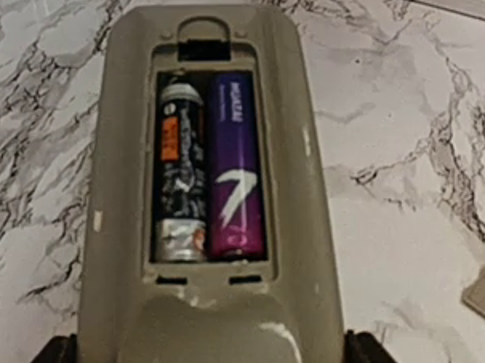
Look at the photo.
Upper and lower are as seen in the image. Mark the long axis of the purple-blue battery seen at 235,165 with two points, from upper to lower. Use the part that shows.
231,72 and 238,259
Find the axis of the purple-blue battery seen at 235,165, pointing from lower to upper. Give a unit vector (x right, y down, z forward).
[-0.04, -0.88, 0.48]
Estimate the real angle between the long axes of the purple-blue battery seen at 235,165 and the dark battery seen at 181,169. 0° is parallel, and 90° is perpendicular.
0°
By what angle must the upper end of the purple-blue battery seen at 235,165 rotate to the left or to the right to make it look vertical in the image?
turn it 2° right
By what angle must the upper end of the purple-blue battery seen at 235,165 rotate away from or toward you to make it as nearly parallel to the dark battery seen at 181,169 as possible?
0°
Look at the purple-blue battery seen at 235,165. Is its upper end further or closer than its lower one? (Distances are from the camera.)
further
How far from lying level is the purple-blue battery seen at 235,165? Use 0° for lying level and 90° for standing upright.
14°
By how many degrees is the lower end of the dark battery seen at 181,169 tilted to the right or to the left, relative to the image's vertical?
1° left
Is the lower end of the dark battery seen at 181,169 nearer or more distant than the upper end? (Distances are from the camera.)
nearer
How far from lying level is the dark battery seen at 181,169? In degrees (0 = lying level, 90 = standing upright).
14°
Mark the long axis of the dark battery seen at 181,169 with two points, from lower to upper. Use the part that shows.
179,262 and 183,76
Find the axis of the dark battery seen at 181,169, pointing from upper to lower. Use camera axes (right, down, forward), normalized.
[0.05, 0.88, -0.48]
